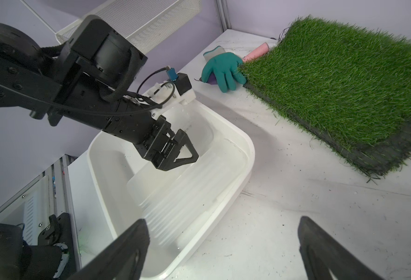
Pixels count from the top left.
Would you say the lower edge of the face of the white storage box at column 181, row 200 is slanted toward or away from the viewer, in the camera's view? Toward
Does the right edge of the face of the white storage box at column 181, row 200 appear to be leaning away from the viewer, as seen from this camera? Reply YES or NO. NO
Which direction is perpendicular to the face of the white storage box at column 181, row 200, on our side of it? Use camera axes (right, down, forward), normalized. (-0.40, -0.46, -0.79)
